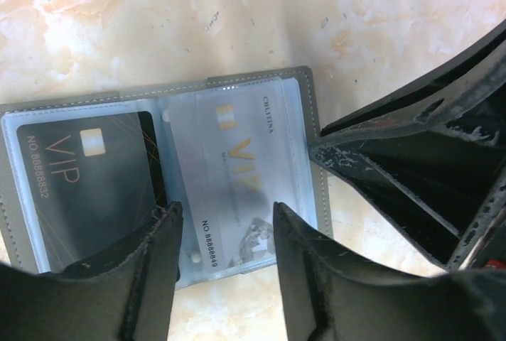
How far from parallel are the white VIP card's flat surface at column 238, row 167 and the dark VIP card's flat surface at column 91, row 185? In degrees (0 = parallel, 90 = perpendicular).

18 deg

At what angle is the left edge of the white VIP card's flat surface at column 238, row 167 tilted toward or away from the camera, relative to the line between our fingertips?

Toward the camera by 11 deg

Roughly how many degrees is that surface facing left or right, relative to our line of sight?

Right by 14 deg

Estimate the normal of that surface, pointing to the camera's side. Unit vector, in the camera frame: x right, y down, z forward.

x=0.28, y=0.11, z=-0.95

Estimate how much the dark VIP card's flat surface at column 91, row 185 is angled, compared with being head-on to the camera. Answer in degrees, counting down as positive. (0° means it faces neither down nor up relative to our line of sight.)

6

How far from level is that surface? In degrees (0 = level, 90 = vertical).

16 deg

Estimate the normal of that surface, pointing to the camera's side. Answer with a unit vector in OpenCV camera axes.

x=0.56, y=0.05, z=-0.83

